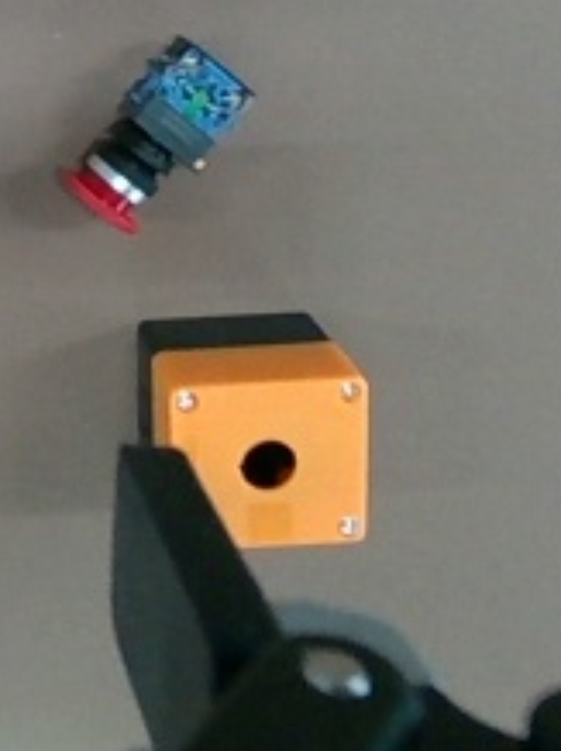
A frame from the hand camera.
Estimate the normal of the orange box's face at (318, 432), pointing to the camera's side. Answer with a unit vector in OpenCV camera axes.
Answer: (0.27, 0.45, -0.85)
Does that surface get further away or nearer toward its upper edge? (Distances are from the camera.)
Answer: nearer
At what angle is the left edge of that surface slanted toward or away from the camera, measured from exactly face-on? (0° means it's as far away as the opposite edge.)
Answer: toward the camera by 19°
